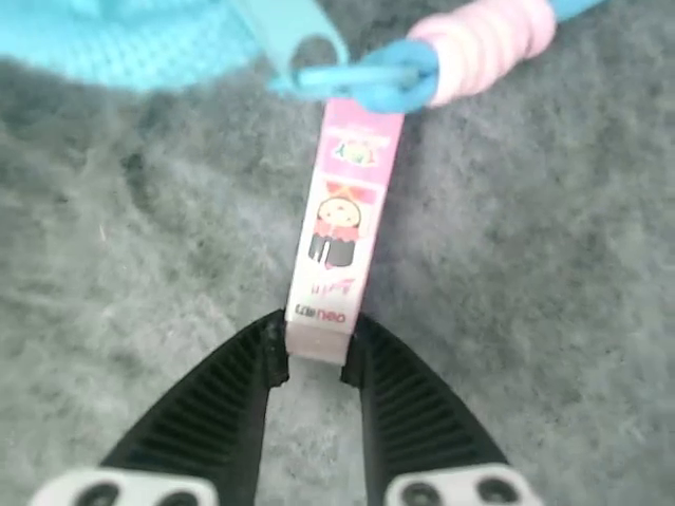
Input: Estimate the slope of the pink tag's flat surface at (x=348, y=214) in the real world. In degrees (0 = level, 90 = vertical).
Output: 4 degrees
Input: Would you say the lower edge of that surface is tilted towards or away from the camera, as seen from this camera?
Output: Away from the camera
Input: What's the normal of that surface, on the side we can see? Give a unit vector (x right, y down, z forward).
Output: (-0.01, 0.26, -0.96)
